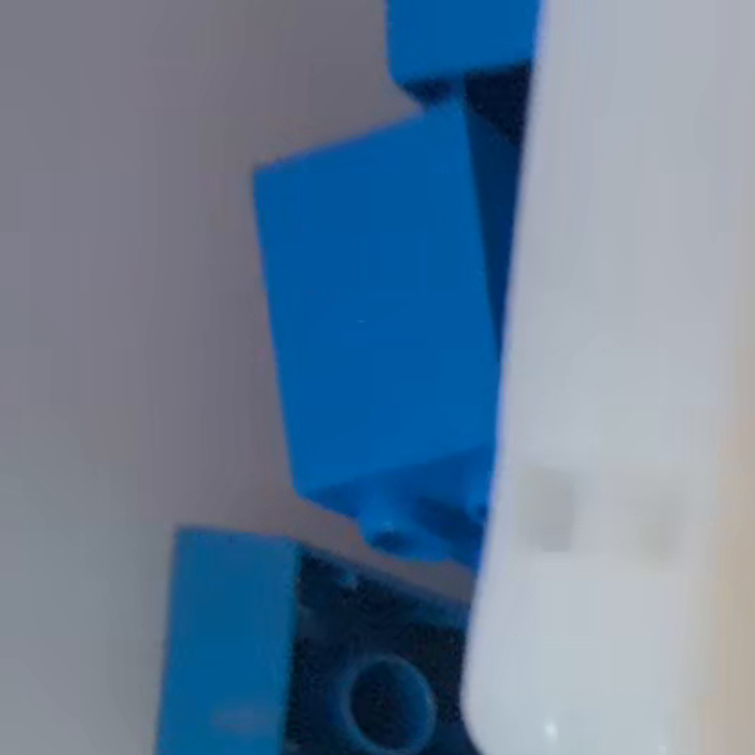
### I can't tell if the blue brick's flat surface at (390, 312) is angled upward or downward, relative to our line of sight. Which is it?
Up

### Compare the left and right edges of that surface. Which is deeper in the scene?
The left edge

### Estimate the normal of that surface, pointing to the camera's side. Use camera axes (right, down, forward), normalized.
[-0.72, -0.32, -0.62]

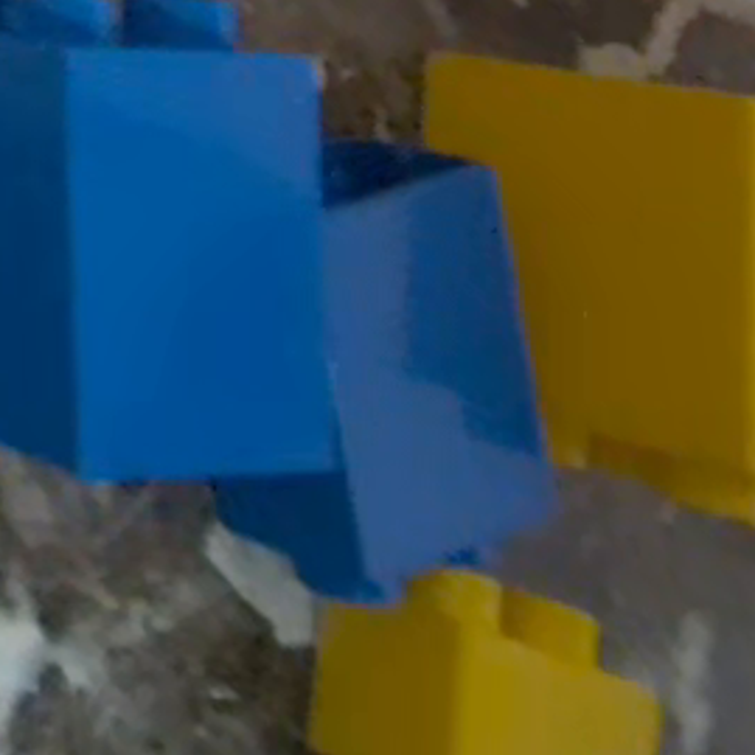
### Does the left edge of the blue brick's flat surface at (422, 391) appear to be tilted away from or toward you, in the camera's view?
Toward

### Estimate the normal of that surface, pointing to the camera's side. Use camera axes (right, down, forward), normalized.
[0.83, 0.16, -0.54]

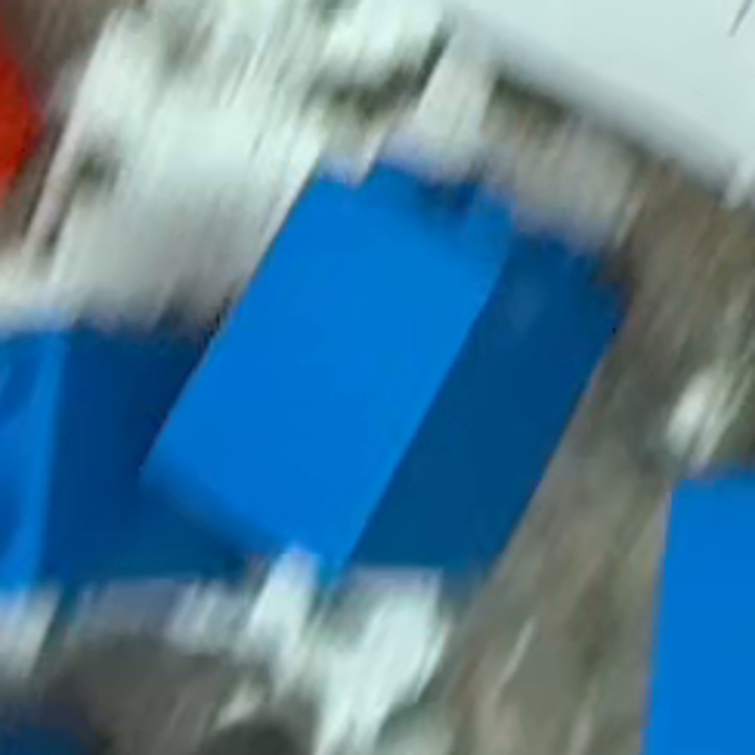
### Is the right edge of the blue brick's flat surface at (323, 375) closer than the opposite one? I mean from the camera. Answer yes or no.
Yes

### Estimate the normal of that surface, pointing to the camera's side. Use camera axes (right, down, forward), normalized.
[-0.57, -0.13, -0.81]

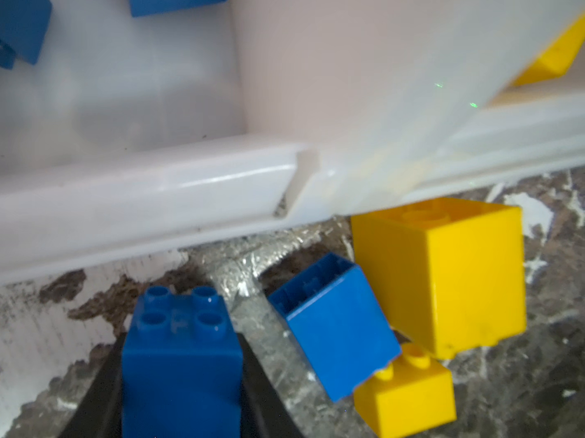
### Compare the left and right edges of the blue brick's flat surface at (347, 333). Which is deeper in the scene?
The right edge

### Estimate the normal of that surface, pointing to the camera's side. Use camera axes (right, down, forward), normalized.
[0.46, 0.20, -0.86]

